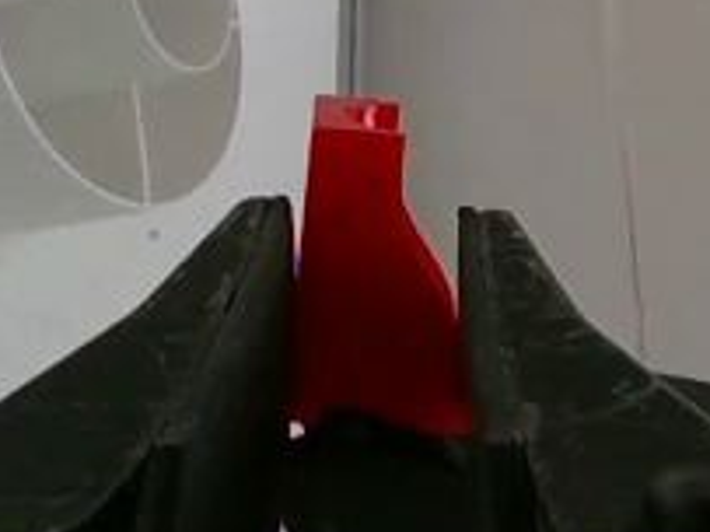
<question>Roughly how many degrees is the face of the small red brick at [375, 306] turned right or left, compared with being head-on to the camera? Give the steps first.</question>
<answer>Normal (right, down, forward): x=0.03, y=0.11, z=-0.99
Result: 3 degrees right.</answer>
